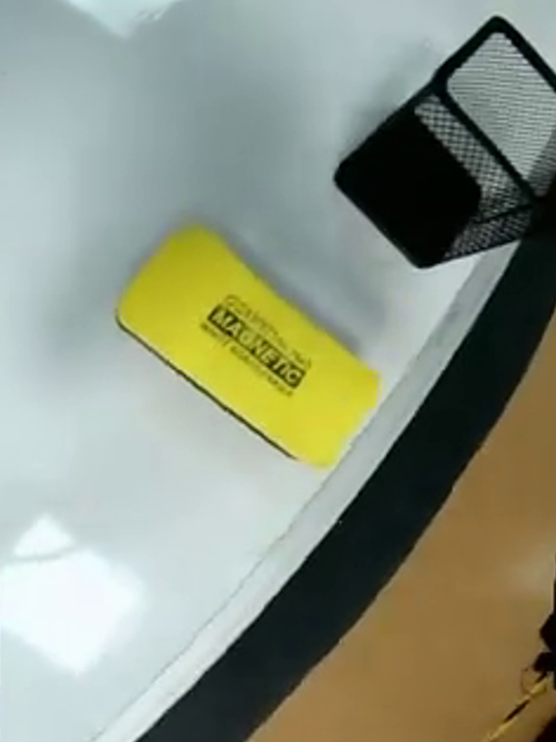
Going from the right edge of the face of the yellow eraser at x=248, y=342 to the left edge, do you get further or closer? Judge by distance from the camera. closer
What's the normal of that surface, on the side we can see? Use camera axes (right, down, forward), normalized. x=0.29, y=-0.01, z=-0.96
